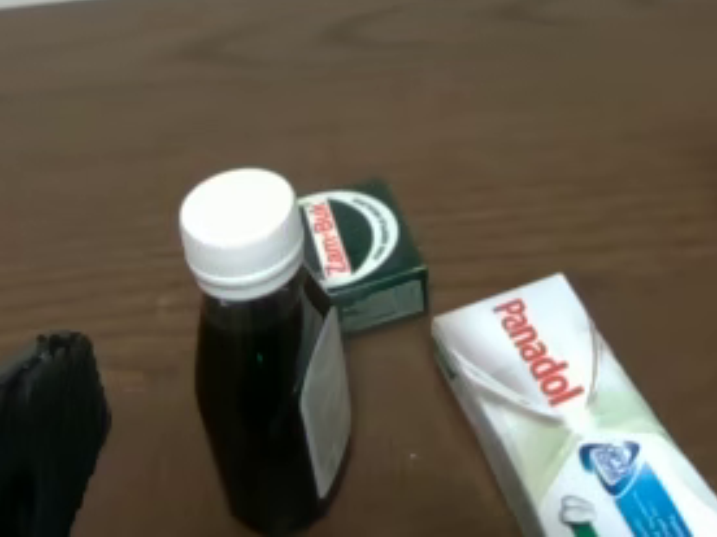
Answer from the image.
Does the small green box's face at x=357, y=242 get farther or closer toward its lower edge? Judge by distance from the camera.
closer
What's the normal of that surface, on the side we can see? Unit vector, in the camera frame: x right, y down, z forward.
x=-0.08, y=-0.70, z=-0.71
